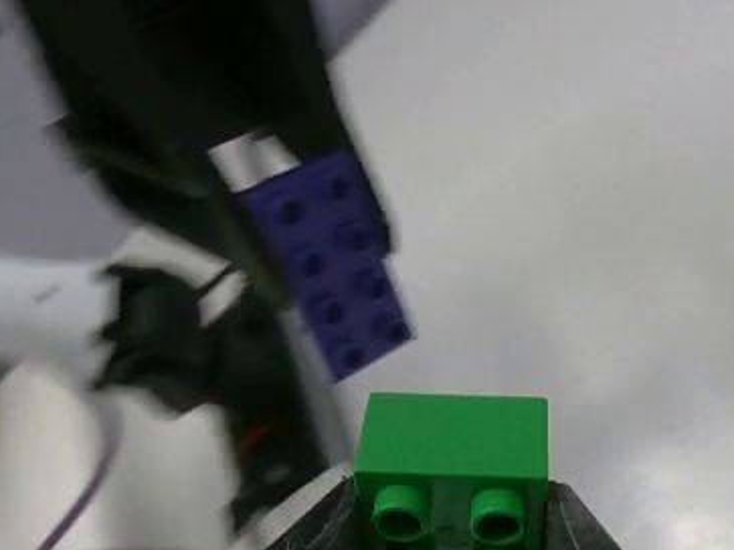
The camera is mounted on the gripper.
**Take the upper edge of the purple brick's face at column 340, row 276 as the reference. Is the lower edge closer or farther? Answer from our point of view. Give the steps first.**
Normal (right, down, forward): x=0.37, y=0.18, z=-0.91
Result: farther

